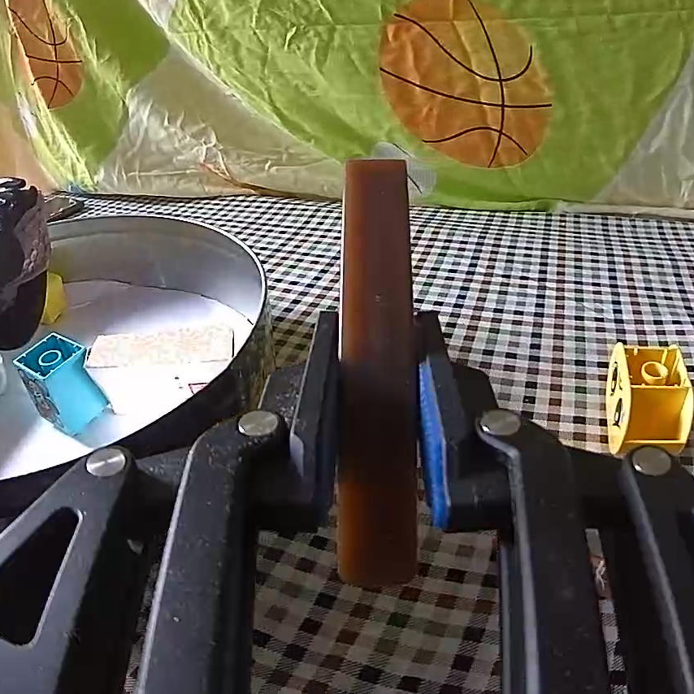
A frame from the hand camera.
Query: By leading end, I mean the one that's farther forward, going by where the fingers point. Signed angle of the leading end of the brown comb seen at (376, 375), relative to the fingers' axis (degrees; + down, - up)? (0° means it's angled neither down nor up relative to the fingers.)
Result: -46
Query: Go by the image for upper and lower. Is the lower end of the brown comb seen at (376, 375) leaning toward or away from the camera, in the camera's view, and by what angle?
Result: toward the camera by 10°
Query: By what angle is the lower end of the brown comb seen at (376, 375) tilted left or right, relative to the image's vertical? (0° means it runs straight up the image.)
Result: right by 2°
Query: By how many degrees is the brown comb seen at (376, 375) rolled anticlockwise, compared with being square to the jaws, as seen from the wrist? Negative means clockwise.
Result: 2
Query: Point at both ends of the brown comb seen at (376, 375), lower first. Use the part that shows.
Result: (382, 587) and (371, 159)
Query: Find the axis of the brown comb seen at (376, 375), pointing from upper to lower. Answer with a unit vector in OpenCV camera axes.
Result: x=0.01, y=0.98, z=-0.20
